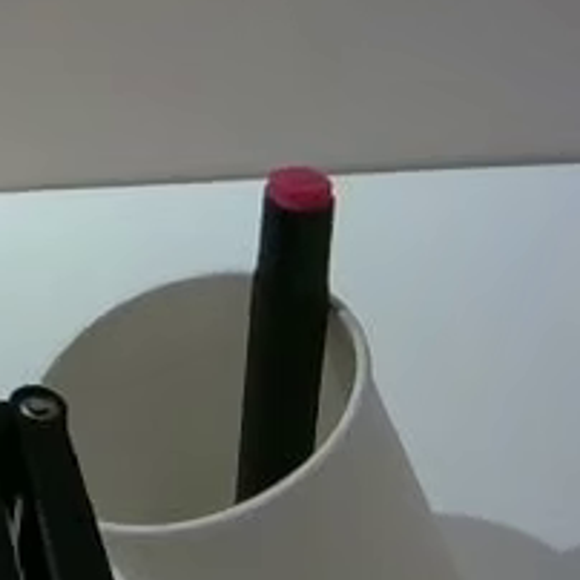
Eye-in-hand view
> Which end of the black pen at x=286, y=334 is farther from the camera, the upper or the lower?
the lower end
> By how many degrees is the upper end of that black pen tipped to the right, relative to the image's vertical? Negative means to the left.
5
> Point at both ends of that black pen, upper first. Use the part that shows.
x=302, y=167 and x=270, y=509
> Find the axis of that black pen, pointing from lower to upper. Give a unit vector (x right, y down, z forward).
x=0.12, y=-0.89, z=-0.44
